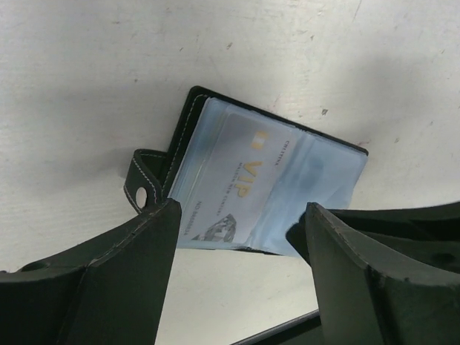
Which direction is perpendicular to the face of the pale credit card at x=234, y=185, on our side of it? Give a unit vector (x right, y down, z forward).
[0.42, 0.42, -0.80]
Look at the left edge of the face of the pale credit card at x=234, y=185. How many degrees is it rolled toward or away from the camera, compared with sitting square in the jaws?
29° toward the camera
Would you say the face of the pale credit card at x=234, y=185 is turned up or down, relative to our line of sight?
down
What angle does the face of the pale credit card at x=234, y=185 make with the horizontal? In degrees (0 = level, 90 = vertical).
2°
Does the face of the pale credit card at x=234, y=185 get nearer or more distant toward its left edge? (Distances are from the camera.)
nearer
